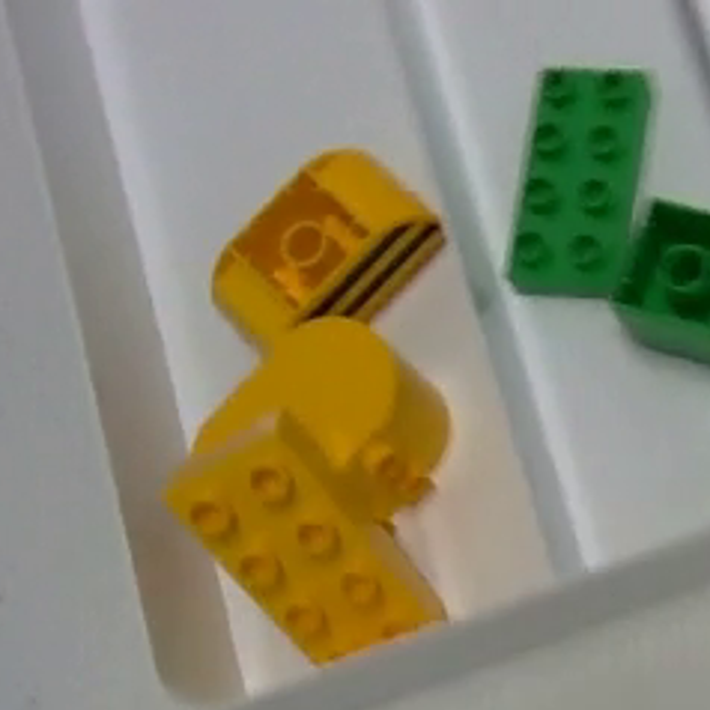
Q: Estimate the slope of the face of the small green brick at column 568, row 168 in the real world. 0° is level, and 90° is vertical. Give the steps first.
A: Normal (right, down, forward): (-0.47, -0.39, -0.79)
Up: (-0.47, -0.40, -0.79)
Result: 1°
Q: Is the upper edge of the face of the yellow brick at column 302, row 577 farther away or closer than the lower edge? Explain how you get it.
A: Normal (right, down, forward): (-0.11, 0.25, -0.96)
Result: closer
